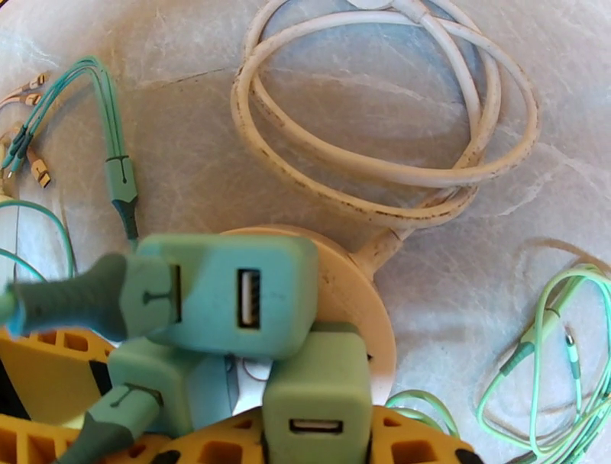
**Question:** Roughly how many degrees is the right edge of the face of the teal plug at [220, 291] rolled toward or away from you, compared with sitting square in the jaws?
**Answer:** Toward me by 1 degree

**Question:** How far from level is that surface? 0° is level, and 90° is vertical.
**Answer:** 3 degrees

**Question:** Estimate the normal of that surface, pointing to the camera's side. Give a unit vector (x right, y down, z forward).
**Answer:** [-0.05, 0.02, -1.00]

